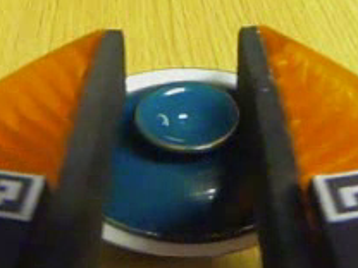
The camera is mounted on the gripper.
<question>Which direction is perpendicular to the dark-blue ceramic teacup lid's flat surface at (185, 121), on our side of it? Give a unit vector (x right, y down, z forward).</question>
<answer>(0.06, -0.51, -0.86)</answer>
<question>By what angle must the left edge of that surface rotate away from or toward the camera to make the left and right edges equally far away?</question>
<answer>turn it 5° away from the camera</answer>
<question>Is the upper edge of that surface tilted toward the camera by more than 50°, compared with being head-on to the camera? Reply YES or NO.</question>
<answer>NO</answer>
